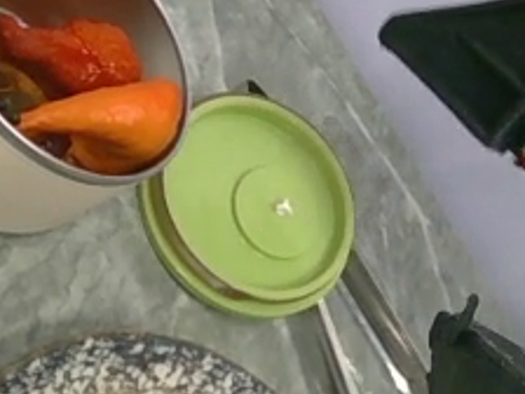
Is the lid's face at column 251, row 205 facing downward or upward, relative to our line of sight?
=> Upward.
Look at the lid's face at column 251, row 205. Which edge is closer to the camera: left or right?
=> The left edge.
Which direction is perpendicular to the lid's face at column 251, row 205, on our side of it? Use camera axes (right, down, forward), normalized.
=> [0.63, -0.38, -0.68]
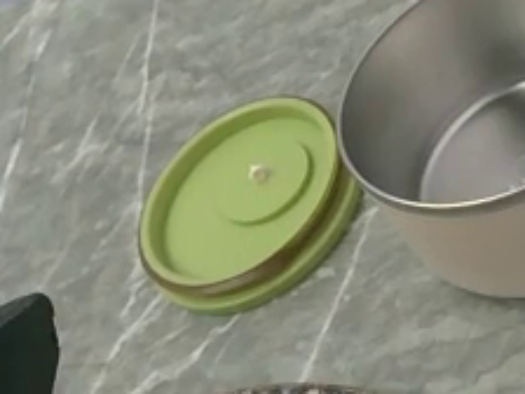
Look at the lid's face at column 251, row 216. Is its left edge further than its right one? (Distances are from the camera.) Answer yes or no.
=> Yes.
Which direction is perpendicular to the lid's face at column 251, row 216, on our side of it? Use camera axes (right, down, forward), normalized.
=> [-0.56, -0.57, -0.59]
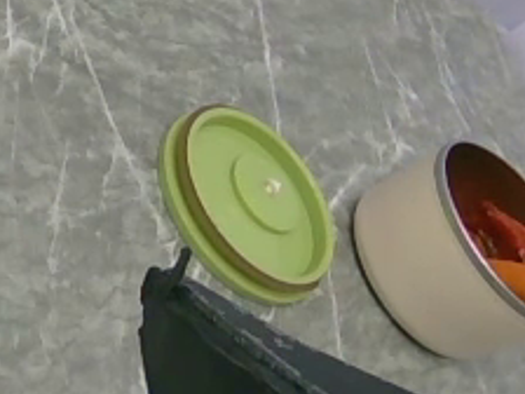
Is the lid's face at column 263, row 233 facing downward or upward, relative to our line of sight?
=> Upward.
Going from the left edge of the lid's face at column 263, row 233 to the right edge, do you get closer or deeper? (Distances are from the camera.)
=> Deeper.
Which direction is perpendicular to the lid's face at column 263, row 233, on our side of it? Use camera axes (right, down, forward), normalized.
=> [0.70, -0.41, -0.58]
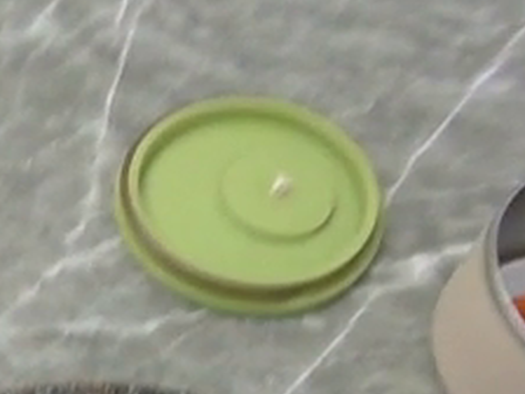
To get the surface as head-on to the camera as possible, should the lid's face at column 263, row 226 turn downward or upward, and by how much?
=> Turn it 37° downward.
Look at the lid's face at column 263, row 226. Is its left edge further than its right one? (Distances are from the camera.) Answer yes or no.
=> No.
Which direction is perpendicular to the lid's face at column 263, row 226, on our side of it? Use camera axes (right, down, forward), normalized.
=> [0.17, -0.61, -0.77]
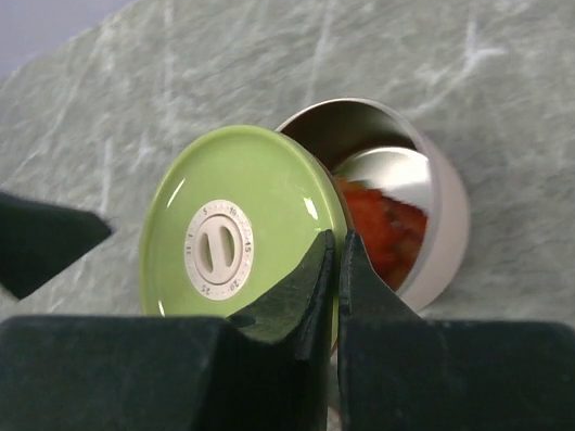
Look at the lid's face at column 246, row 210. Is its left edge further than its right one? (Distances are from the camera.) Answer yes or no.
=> Yes.
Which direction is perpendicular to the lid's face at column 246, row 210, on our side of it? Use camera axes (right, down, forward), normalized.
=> [-0.63, -0.02, -0.78]
